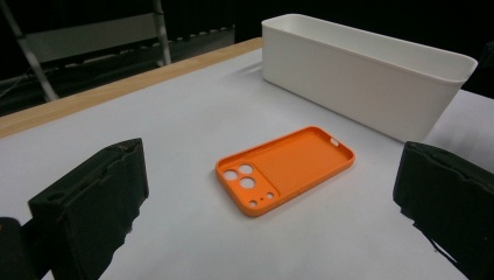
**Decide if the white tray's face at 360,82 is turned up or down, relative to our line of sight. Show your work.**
Normal (right, down, forward): x=-0.69, y=0.49, z=-0.54
Result: down

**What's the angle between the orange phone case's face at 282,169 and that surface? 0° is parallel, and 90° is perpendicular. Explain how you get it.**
Normal (right, down, forward): x=0.04, y=-0.76, z=-0.65
Other normal: x=-0.69, y=0.49, z=-0.54
Result: 87 degrees

